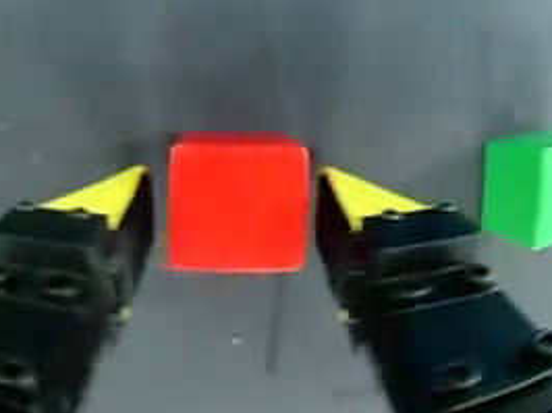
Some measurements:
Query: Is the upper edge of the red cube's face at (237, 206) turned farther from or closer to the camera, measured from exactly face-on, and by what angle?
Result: Closer by 17°
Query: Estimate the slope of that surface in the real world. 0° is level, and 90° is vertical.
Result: 3°
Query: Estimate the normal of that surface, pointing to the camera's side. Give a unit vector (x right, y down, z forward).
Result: (0.10, 0.30, -0.95)
